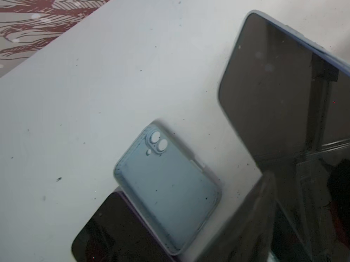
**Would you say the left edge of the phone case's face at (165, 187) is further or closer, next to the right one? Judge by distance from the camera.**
Further.

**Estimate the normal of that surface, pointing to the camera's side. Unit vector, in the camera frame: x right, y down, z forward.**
(-0.64, -0.19, -0.75)

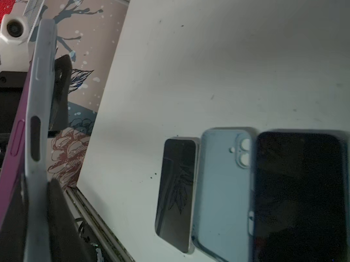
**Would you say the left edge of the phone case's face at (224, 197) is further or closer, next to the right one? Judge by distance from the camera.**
Further.

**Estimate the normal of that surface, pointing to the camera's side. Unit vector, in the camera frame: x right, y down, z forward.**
(-0.74, -0.27, -0.61)

